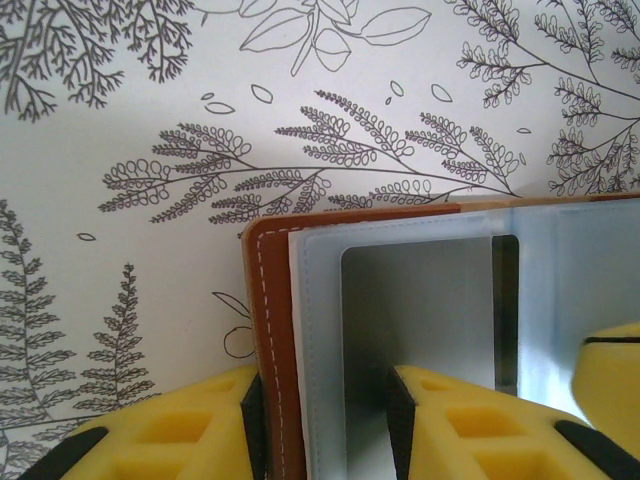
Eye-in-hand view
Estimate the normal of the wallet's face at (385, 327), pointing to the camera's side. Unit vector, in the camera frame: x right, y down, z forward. x=0.36, y=0.11, z=-0.93
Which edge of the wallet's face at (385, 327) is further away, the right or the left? right
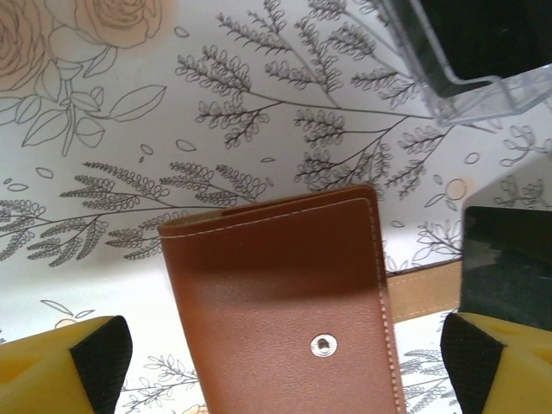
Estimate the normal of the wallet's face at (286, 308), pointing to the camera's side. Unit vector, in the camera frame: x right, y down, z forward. x=0.08, y=0.21, z=-0.98
